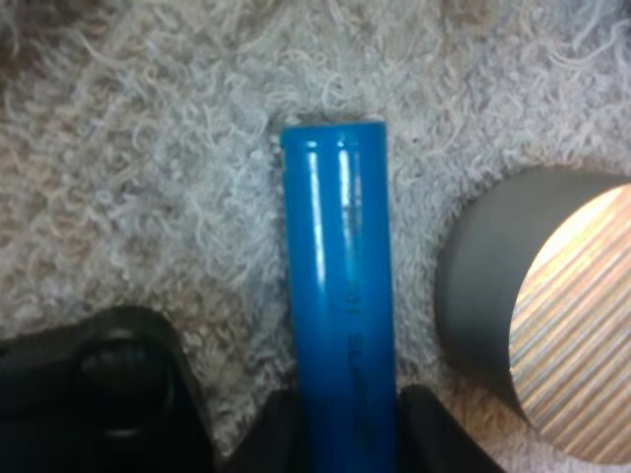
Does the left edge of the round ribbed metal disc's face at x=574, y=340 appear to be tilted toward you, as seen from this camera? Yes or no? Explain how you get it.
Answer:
Normal (right, down, forward): (0.19, 0.18, -0.97)
Result: yes
